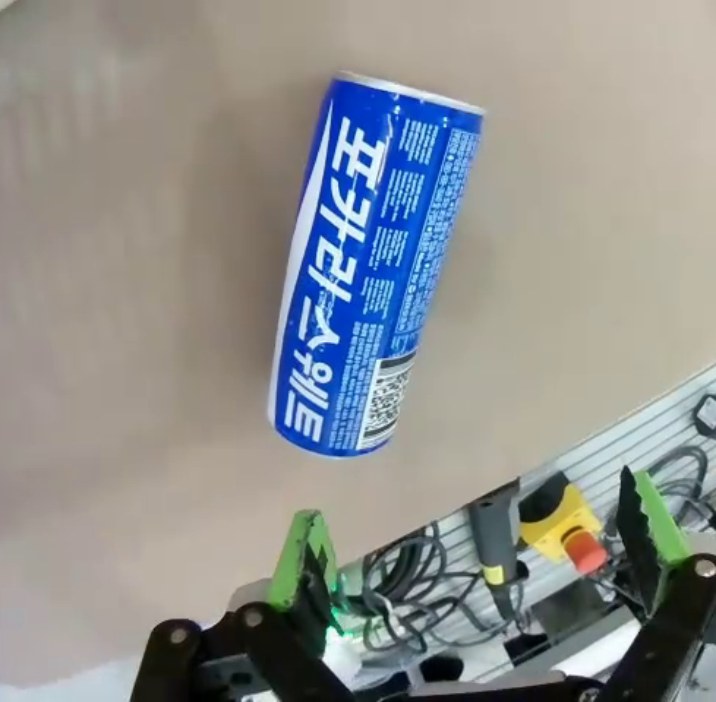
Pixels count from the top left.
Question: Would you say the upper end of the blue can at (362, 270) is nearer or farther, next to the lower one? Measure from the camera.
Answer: nearer

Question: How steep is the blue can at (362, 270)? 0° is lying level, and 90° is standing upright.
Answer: 0 degrees

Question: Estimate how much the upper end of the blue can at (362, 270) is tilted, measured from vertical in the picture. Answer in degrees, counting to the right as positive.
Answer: 12

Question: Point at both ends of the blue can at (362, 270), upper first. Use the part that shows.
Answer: (404, 85) and (328, 456)

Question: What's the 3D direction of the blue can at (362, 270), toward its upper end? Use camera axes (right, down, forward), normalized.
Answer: x=0.17, y=-0.86, z=-0.48

